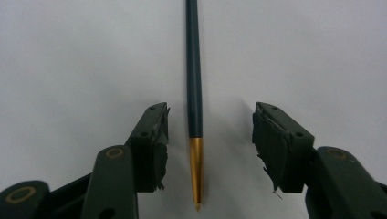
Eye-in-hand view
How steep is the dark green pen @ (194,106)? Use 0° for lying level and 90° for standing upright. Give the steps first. Ends: upper (191,0); lower (198,210)
Axis, lower to upper (right, down, forward): (-0.03, -1.00, 0.01)
Up: (0.01, 0.01, -1.00)
Result: 1°.
